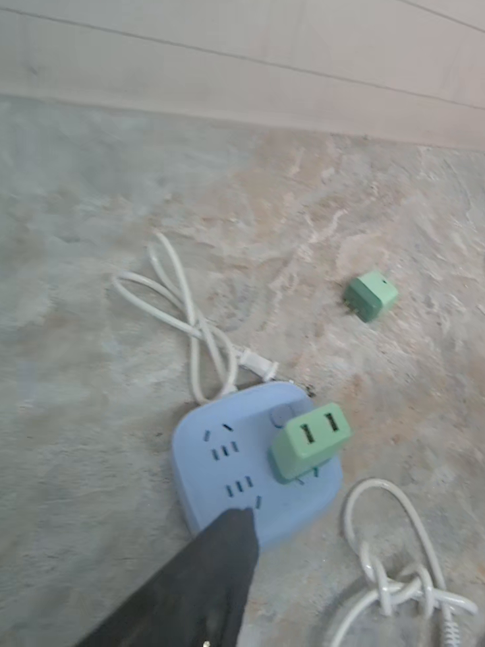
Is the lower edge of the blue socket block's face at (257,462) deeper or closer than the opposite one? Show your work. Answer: Normal (right, down, forward): [0.15, -0.60, -0.79]
Result: Closer
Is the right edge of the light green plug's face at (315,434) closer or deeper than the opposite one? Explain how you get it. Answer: Normal (right, down, forward): [0.21, -0.53, -0.82]
Result: Deeper
